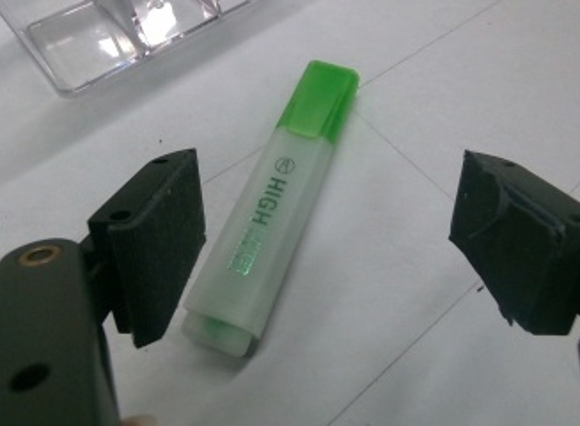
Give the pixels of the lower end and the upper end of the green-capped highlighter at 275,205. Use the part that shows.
215,348 and 334,62
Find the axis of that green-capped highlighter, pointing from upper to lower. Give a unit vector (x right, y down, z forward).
[-0.33, 0.84, -0.43]
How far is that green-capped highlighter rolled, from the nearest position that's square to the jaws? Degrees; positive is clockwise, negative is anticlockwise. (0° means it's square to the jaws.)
25
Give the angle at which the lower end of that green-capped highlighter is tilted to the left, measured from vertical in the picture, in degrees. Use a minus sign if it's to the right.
23
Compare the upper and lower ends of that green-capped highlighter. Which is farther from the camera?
the upper end
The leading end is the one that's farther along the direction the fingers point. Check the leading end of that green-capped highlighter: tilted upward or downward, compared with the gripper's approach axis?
upward
